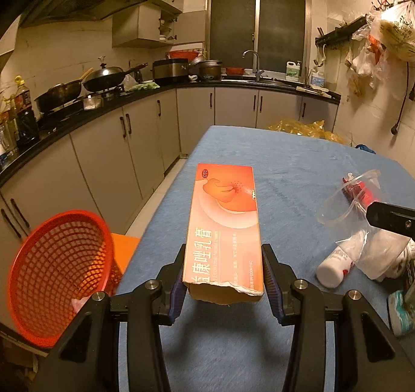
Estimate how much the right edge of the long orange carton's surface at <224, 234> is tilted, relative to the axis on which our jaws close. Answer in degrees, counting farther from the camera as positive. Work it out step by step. Normal (right, down, forward): x=0.05, y=-0.65, z=-0.76
Line between the fingertips: x=1.00, y=0.01, z=-0.09
Result: 6
